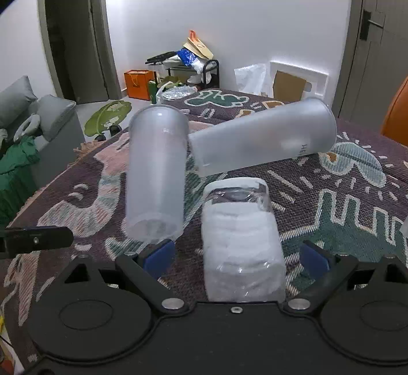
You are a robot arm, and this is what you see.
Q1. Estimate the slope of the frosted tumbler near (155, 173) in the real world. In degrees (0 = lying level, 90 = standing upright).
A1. 14°

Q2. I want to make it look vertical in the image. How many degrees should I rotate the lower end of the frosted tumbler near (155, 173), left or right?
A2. Turn it right by 2°

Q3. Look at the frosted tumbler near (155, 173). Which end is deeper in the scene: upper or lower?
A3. Upper

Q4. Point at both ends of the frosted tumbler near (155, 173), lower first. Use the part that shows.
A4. (155, 242) and (160, 104)

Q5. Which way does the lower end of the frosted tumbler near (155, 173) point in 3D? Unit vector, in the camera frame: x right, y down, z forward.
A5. (0.09, 0.87, -0.49)

